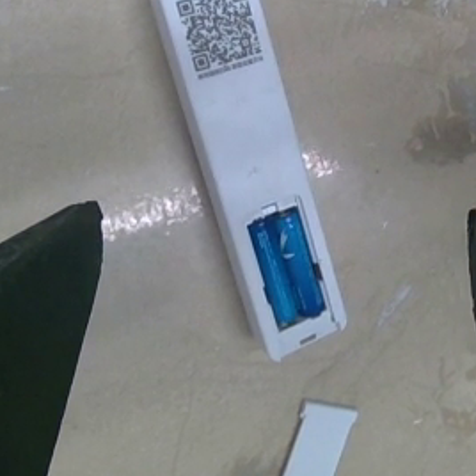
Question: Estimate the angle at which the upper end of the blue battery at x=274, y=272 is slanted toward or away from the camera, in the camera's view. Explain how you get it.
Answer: Ends: upper x=258, y=219; lower x=290, y=325
Axis, lower to upper (right, down, forward): (-0.29, -0.89, -0.35)
Result: 24 deg toward the camera

